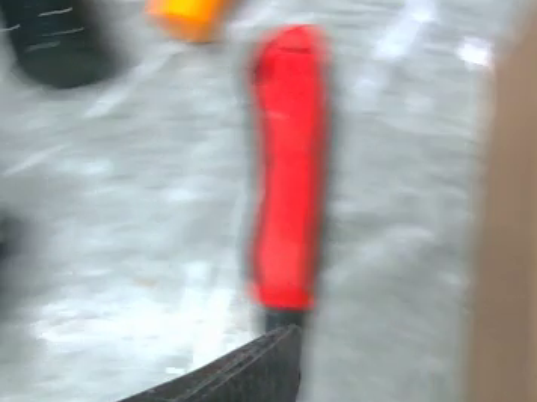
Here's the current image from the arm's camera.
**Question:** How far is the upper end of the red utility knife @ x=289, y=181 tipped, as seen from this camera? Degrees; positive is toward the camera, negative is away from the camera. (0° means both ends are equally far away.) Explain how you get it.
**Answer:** Ends: upper x=291, y=23; lower x=288, y=330
Axis, lower to upper (right, down, forward): [0.03, -0.96, 0.27]
Result: -19

